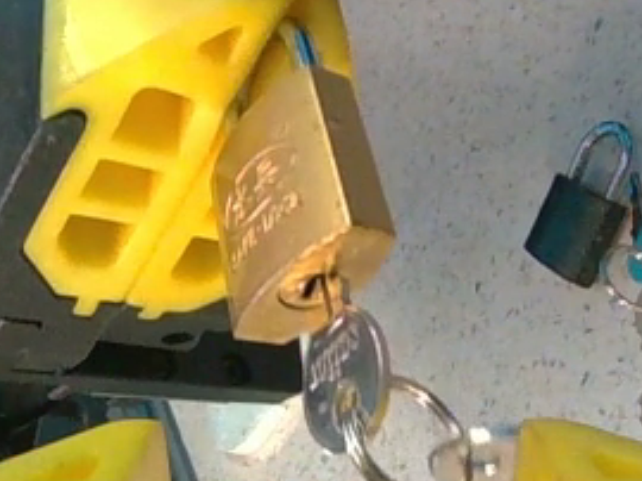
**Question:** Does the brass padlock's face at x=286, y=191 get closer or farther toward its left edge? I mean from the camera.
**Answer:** Farther.

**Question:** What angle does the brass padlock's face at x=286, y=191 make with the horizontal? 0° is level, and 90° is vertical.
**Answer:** 16°.

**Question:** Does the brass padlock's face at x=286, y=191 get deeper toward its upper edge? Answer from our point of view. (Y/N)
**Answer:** Y

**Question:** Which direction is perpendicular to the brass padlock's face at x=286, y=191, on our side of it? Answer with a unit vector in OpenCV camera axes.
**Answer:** (-0.75, -0.25, -0.62)

